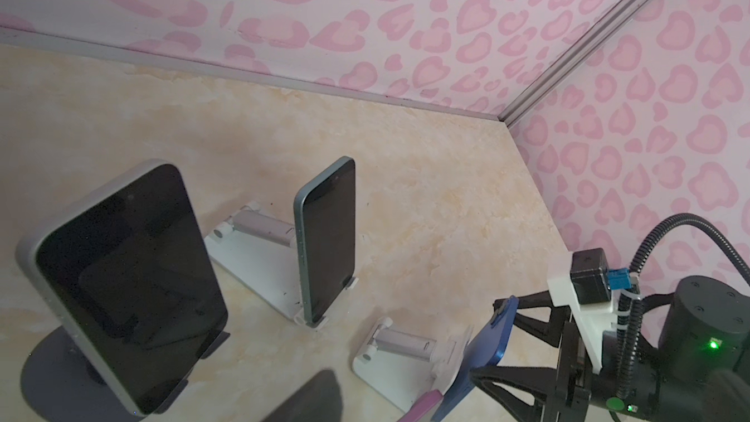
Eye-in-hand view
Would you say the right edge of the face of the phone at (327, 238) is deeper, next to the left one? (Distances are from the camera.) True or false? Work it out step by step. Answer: Normal (right, down, forward): x=0.87, y=0.33, z=-0.37
Result: True.
